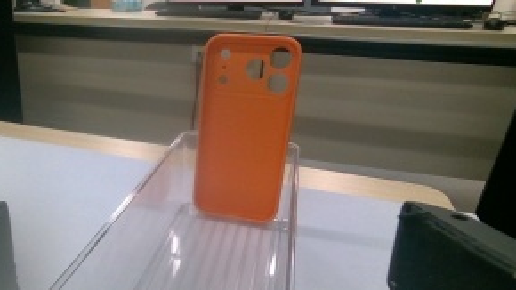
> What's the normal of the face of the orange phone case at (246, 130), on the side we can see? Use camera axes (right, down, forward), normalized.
x=-0.05, y=0.19, z=-0.98
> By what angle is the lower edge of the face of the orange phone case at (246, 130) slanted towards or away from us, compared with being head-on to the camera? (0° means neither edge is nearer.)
away by 9°
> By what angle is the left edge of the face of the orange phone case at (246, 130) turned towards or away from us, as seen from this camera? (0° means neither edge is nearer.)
away by 4°
